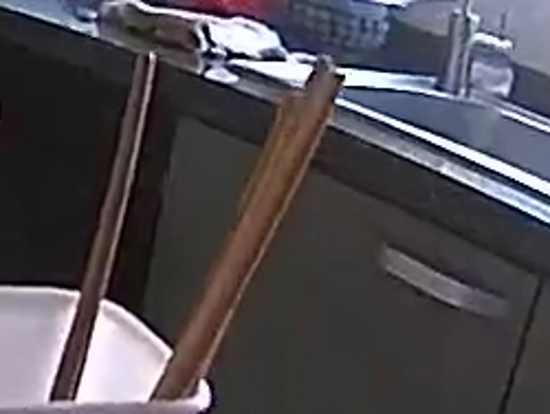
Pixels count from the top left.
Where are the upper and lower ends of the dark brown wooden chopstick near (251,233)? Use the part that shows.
(328,59) and (166,406)
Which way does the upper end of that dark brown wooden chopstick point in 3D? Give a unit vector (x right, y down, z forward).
x=0.44, y=-0.88, z=-0.18
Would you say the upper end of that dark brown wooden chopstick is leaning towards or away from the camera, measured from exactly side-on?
towards
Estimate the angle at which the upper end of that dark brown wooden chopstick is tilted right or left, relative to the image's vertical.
25 deg right
